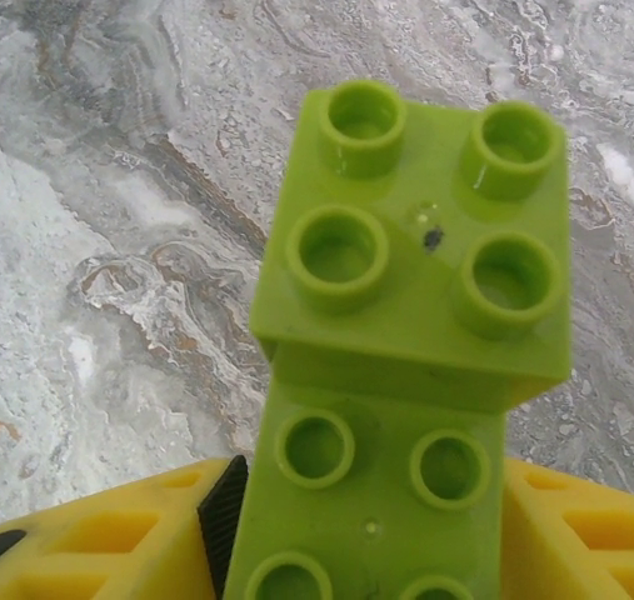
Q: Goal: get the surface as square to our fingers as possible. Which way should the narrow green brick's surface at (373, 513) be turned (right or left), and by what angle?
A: turn it left by 3 deg
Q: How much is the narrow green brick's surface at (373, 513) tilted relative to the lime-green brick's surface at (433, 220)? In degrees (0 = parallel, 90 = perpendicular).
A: 8 deg
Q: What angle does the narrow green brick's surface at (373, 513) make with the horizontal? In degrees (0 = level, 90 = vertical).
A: 8 deg
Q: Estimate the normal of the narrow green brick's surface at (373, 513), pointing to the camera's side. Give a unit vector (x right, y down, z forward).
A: (-0.05, -0.23, -0.97)
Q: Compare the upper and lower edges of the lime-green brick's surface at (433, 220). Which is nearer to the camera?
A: the lower edge
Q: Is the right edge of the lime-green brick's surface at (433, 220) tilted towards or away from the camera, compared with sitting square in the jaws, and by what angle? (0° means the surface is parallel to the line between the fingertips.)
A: away from the camera by 3 deg
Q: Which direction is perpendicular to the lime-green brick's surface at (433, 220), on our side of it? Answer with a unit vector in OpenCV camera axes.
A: (-0.04, -0.36, -0.93)
